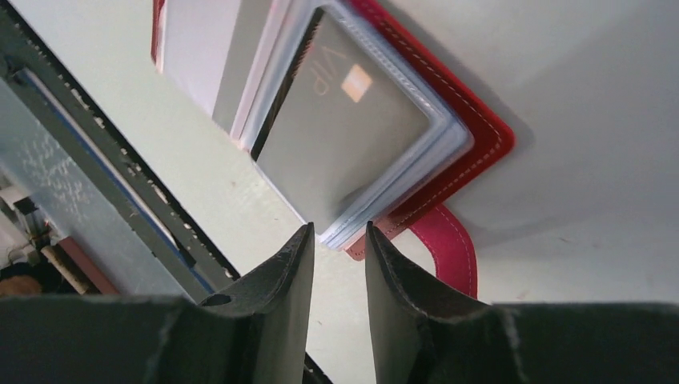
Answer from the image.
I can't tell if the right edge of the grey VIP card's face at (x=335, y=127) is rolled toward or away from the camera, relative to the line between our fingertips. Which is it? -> Toward
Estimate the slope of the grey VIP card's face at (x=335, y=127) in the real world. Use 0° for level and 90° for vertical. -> 4°
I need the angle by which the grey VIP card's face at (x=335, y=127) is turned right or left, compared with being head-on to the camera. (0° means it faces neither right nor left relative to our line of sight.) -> 40° left
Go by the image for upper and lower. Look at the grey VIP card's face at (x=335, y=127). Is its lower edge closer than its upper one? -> No
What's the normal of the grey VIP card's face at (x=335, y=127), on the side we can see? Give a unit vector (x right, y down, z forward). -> x=-0.60, y=0.45, z=-0.67
